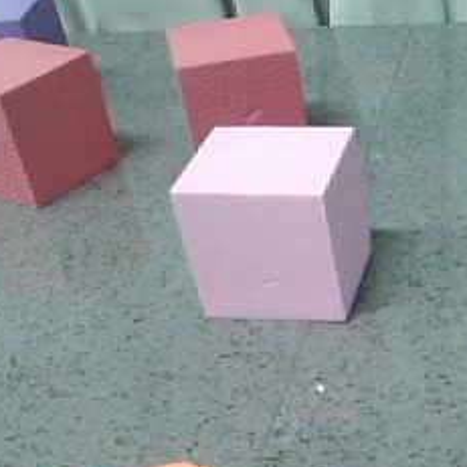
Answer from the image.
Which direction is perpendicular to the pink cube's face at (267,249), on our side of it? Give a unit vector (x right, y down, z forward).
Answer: [-0.30, 0.52, -0.80]
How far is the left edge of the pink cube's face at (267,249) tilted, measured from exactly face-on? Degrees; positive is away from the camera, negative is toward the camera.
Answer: 19
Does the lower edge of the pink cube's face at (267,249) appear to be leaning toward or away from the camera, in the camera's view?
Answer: away
